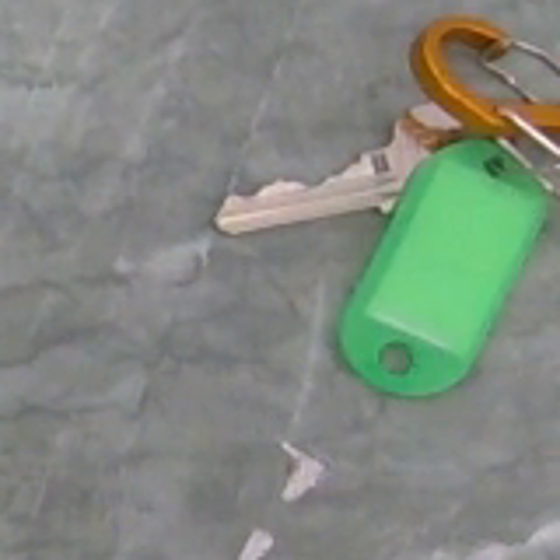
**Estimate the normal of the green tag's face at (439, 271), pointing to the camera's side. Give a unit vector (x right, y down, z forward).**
(0.32, -0.25, -0.91)

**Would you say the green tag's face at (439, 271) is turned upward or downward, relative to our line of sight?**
Up.

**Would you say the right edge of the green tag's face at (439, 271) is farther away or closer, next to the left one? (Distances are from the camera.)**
Farther away.

